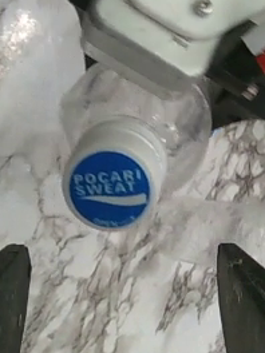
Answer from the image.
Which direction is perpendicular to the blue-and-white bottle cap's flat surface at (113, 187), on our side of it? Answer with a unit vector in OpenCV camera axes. [-0.17, 0.37, -0.91]
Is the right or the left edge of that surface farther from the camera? the left edge
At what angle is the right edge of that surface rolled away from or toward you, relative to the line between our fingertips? toward me by 9 degrees
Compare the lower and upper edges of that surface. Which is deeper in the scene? the lower edge
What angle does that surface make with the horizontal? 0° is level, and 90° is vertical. 49 degrees
